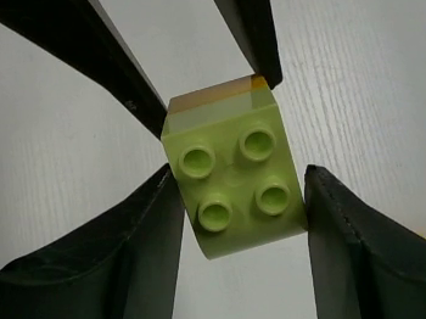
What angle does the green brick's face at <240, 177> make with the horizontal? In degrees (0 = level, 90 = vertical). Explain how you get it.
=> Normal (right, down, forward): [0.00, 0.32, -0.95]
Up: [-0.04, -0.22, -0.98]
Result: 32°
